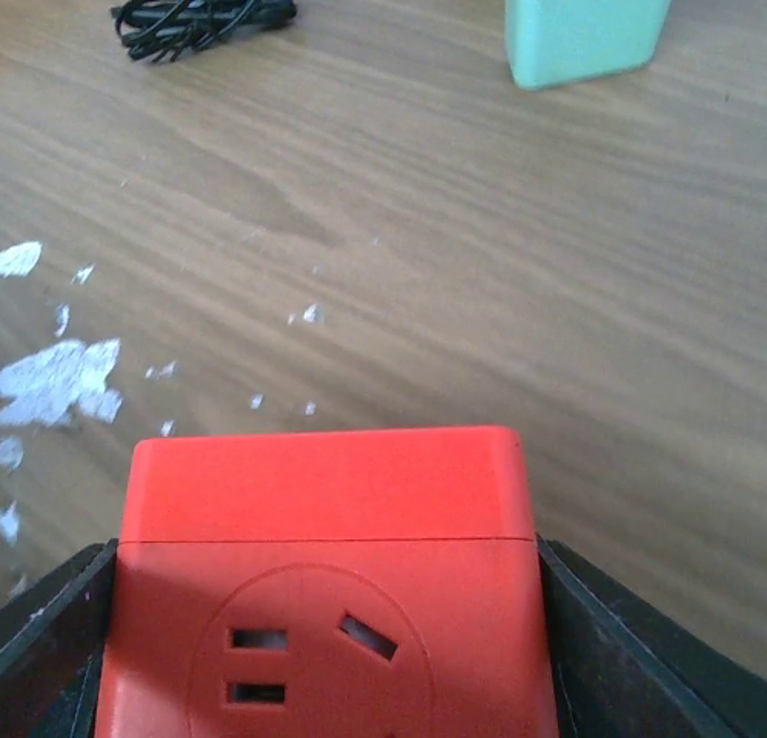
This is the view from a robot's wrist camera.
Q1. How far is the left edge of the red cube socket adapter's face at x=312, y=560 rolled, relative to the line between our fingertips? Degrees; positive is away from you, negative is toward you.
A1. 8

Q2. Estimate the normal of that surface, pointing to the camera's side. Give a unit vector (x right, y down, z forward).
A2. [-0.05, -0.41, -0.91]

